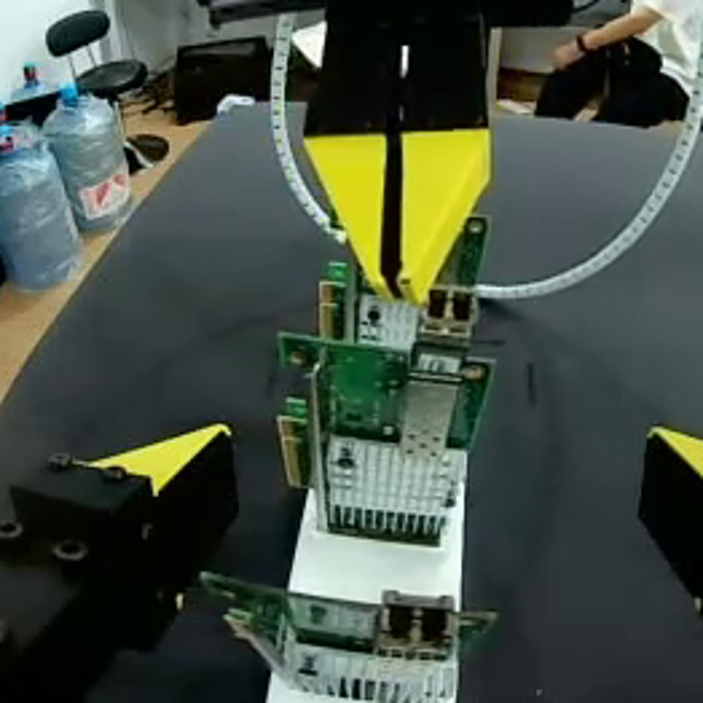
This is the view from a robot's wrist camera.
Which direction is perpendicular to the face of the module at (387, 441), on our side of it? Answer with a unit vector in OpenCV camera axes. (-0.18, 0.67, -0.72)
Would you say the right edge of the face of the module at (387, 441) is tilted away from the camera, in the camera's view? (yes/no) no
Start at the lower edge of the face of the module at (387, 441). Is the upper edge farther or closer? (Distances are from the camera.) closer
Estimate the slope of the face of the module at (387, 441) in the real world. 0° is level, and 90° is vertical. 85 deg
